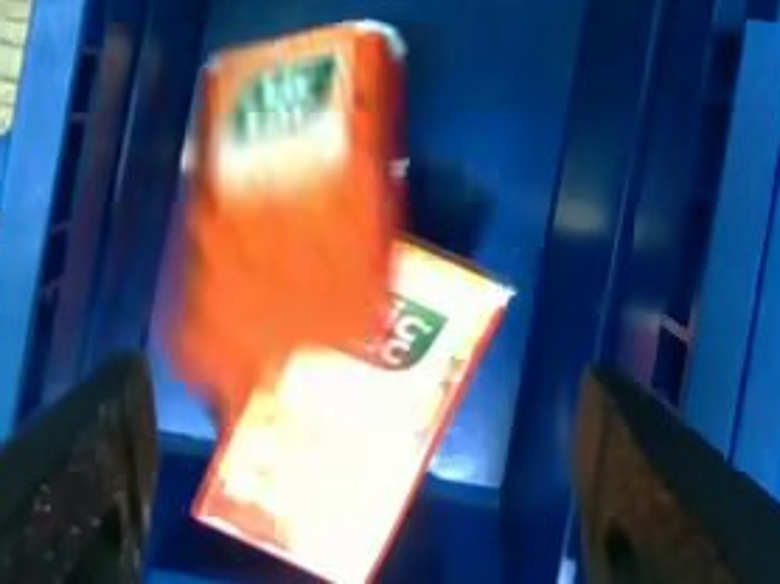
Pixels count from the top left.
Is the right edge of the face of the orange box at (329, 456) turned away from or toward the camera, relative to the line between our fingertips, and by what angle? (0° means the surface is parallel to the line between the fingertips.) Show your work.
Normal (right, down, forward): [-0.07, 0.26, -0.96]
Line between the fingertips: [1.00, 0.02, -0.01]
Result: 3° toward
